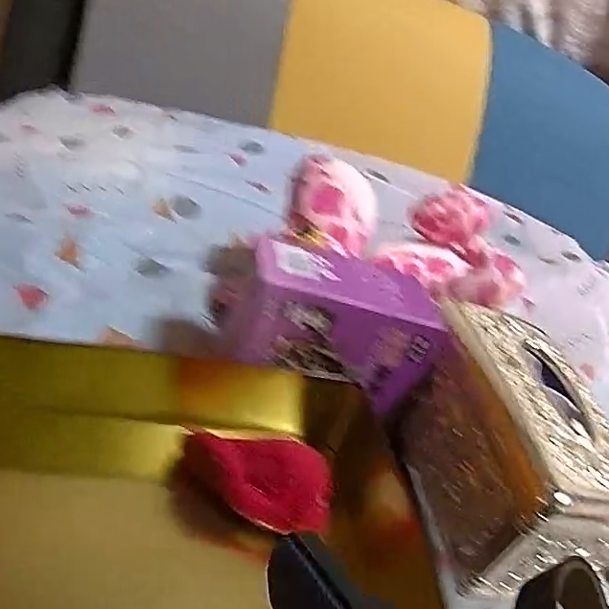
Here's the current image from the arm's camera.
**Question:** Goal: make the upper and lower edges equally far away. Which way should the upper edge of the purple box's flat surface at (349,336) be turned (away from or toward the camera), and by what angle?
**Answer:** turn it 32 degrees away from the camera

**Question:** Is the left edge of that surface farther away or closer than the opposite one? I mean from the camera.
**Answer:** closer

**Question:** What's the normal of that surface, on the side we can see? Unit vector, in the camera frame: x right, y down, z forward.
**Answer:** (0.17, 0.46, -0.87)

